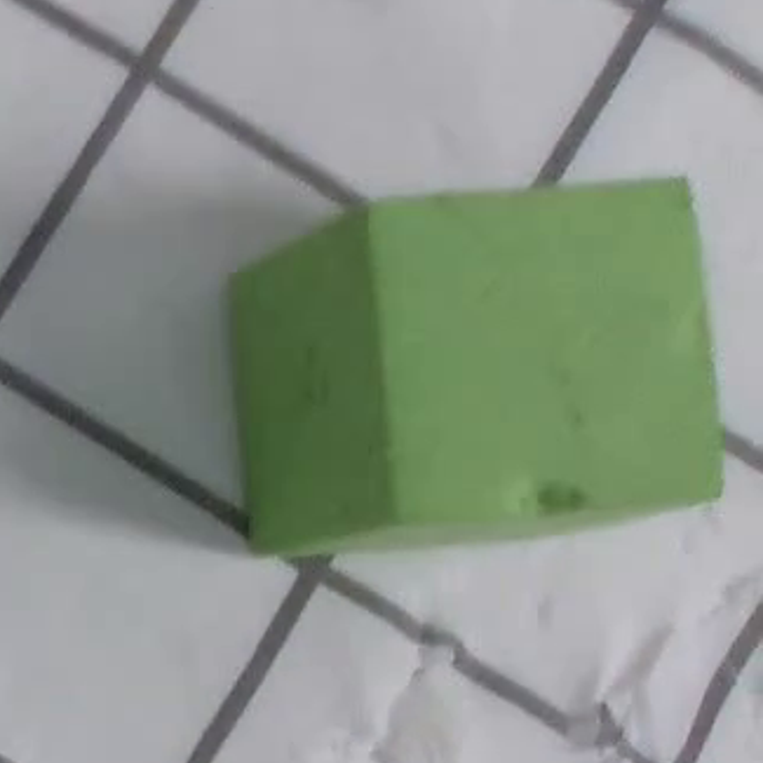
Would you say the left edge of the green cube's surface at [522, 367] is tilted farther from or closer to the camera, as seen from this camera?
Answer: closer
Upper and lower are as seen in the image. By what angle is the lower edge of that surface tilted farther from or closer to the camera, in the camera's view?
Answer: closer by 12°
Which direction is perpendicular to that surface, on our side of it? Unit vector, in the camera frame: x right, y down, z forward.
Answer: (0.42, -0.18, -0.89)
